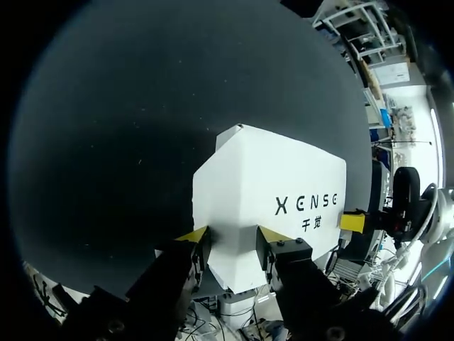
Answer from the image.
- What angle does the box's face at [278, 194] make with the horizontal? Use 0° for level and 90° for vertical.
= 1°.
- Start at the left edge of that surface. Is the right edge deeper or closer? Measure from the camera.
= Deeper.
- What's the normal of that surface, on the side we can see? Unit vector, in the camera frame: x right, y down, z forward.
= (0.40, -0.02, -0.92)
